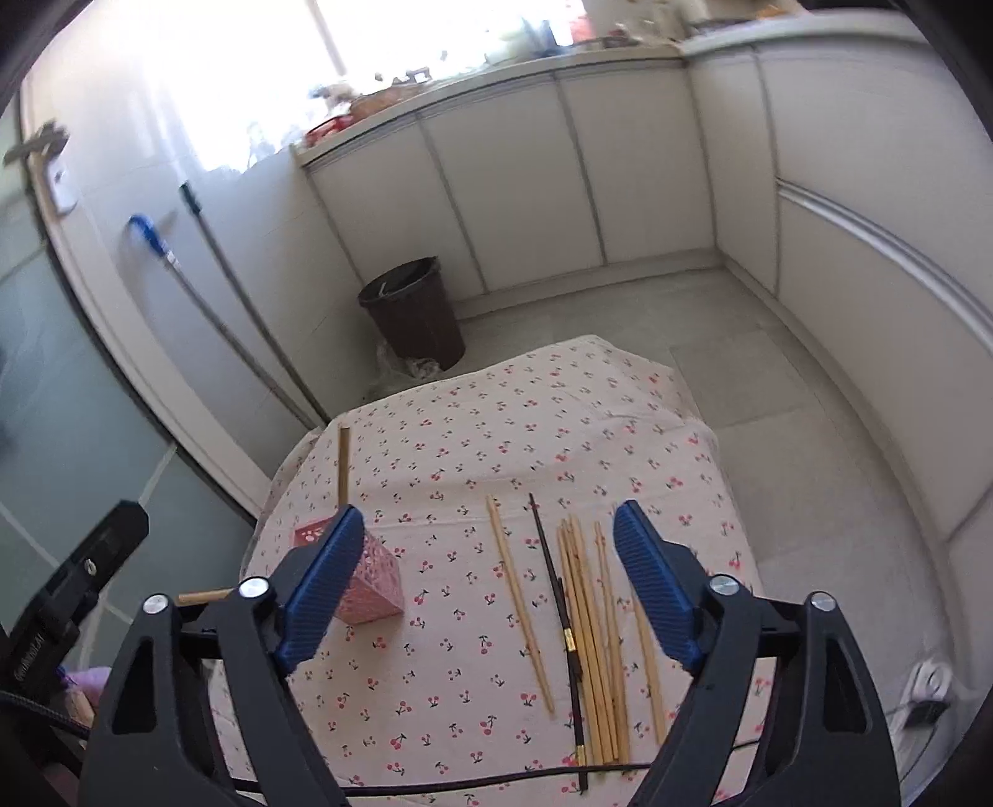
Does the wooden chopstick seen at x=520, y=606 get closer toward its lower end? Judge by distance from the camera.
Yes
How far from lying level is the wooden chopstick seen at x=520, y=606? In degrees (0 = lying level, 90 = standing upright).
1°
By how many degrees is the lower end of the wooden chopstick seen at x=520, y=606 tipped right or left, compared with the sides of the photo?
17° right
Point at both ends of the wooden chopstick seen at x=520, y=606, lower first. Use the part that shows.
x=553, y=715 and x=488, y=495
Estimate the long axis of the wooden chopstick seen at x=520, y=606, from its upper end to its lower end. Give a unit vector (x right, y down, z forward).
[0.23, 0.58, -0.78]
